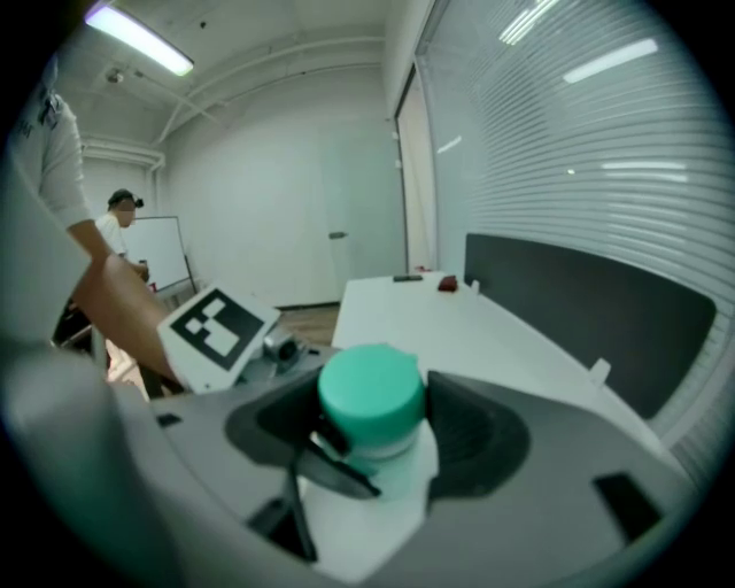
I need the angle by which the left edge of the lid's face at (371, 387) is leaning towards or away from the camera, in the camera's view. 2° away
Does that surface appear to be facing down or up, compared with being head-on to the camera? up
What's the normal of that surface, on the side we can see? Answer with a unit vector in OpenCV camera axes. x=-0.04, y=-0.83, z=-0.55
